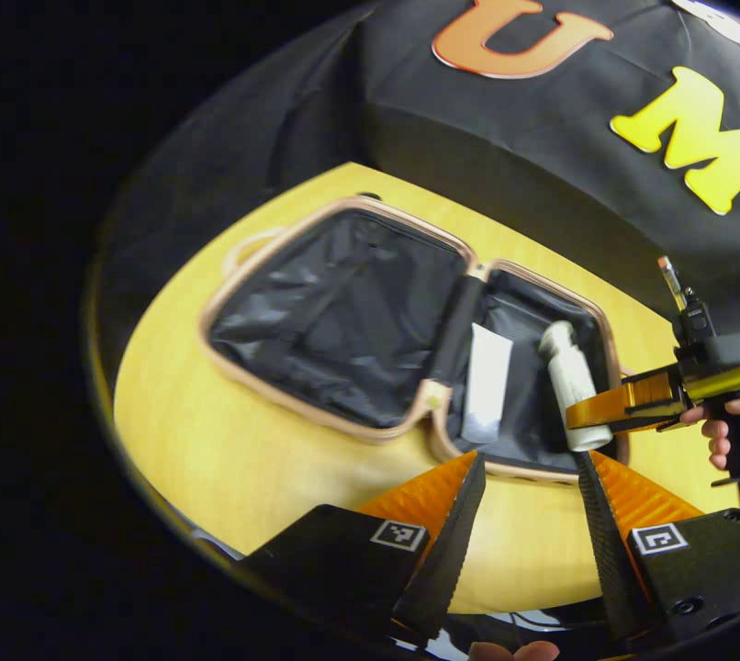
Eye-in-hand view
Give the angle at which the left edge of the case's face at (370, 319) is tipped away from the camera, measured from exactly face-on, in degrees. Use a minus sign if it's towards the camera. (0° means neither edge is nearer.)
-7
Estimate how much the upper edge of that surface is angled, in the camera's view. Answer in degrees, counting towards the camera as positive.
-34
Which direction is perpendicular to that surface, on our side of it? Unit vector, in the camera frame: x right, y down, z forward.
x=0.10, y=-0.51, z=-0.85
